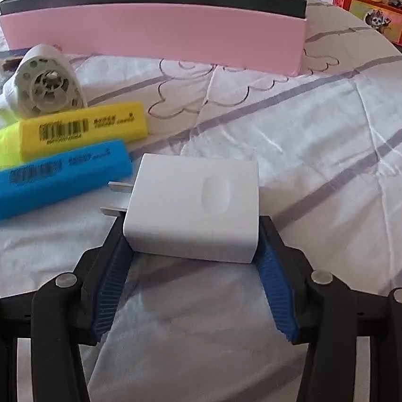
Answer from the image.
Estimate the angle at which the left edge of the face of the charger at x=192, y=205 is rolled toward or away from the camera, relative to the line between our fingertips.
2° away from the camera.

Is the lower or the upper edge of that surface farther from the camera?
The upper edge.

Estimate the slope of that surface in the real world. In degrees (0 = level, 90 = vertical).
1°.

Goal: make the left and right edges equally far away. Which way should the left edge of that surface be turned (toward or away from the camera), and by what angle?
Turn it 2° toward the camera.

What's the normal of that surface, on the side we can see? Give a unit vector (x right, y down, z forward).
(0.00, -0.53, -0.85)

